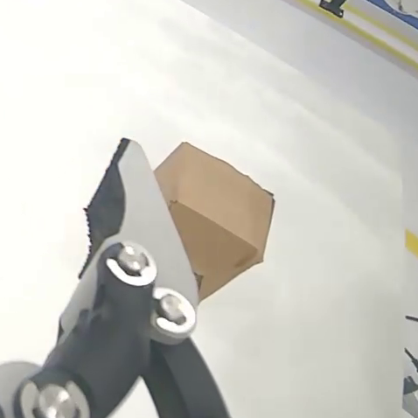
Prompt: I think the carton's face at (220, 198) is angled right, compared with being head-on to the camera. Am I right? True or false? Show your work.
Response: Normal (right, down, forward): [0.59, -0.56, -0.58]
Result: True

